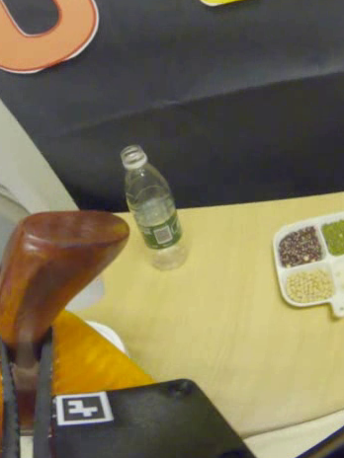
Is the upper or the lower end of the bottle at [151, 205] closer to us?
the upper end
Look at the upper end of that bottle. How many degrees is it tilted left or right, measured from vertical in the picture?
20 degrees left
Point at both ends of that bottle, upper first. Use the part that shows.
[128, 145] and [171, 266]
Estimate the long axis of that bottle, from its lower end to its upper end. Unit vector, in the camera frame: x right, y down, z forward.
x=-0.24, y=-0.81, z=-0.54
